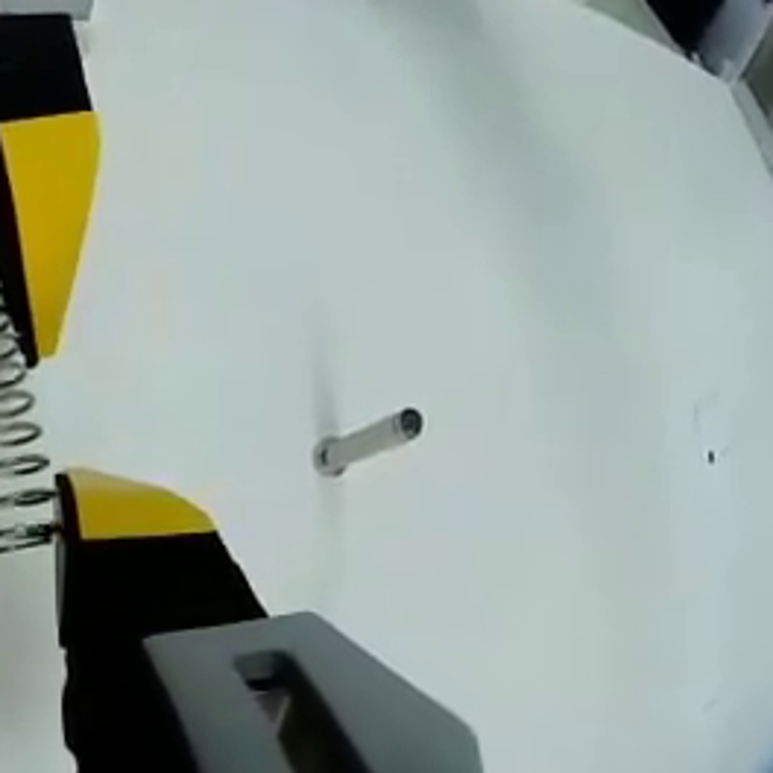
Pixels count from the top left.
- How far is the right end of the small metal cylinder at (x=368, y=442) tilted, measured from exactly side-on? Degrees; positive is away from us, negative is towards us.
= -55
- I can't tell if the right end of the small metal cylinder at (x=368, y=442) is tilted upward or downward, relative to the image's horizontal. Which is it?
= up
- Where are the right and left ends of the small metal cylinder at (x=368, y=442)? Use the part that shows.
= (x=422, y=418) and (x=313, y=463)
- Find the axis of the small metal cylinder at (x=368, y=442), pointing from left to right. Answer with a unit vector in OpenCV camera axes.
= [0.57, -0.28, -0.77]
